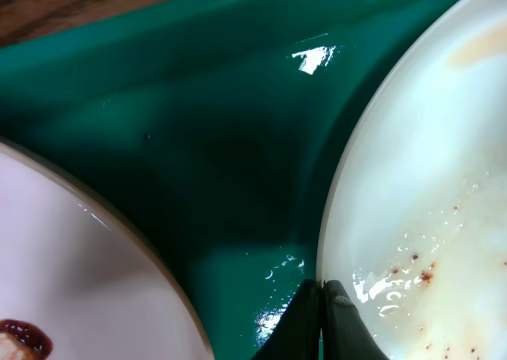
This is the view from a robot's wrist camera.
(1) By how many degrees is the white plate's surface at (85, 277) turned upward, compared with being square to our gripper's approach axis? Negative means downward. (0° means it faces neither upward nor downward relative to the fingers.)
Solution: 11
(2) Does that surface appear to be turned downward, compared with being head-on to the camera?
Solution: Yep
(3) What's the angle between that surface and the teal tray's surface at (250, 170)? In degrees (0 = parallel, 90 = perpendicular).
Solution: 3°
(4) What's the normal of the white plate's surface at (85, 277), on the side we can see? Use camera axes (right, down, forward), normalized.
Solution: [-0.03, 0.25, -0.97]
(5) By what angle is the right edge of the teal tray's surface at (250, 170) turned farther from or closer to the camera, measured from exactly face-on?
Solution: Closer by 5°
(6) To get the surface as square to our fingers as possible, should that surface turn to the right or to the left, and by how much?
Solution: Turn it left by 7°
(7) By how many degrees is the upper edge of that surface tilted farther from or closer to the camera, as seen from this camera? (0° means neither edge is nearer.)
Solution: Closer by 12°
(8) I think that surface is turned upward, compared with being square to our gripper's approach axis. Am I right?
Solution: Yep
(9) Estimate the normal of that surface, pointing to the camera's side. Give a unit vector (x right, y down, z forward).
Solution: [-0.08, 0.24, -0.97]
